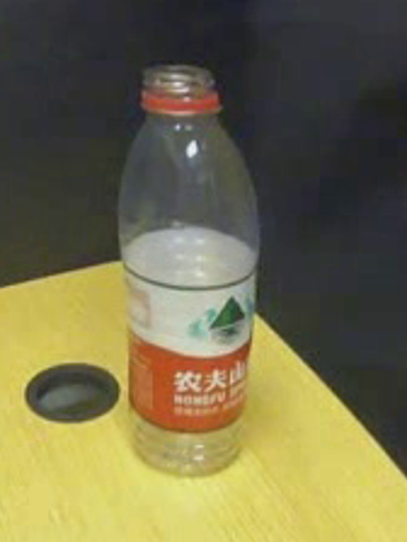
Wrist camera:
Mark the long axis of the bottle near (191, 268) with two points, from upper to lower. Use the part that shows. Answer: (181, 66) and (180, 473)
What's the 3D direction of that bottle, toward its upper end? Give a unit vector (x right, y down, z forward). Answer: x=0.04, y=-0.96, z=-0.28
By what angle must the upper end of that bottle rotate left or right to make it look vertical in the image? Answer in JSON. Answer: {"turn": "none", "degrees": 0}
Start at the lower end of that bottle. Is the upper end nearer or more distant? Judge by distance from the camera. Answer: nearer
